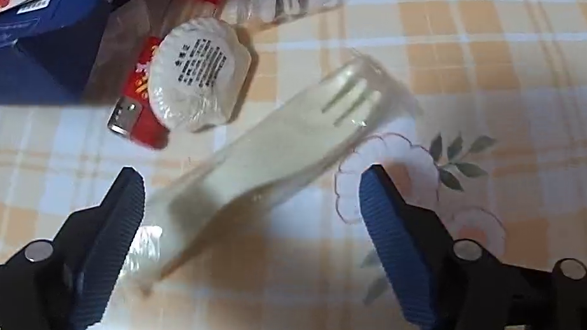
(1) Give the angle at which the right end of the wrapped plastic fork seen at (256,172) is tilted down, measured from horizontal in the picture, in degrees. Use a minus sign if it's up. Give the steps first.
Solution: Ends: right (391,67); left (116,268)
Result: -36
